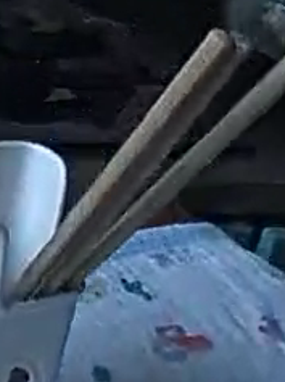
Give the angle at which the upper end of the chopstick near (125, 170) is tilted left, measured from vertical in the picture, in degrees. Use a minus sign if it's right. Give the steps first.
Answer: Ends: upper (233, 38); lower (17, 303)
Result: -39
